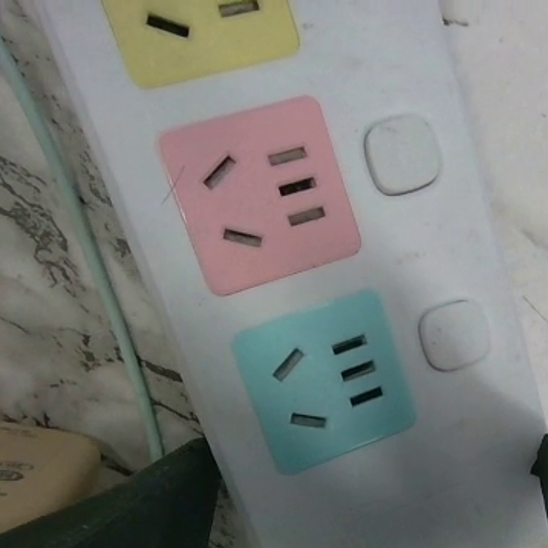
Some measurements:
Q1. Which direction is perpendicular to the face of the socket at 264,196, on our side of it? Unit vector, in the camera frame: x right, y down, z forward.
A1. x=0.08, y=-0.01, z=-1.00

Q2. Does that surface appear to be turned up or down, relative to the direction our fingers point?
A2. Up

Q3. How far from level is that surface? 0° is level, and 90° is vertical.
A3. 1 degree

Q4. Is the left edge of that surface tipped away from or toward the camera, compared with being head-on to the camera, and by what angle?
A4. 4 degrees toward

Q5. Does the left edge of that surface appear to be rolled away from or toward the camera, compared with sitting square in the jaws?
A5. Toward

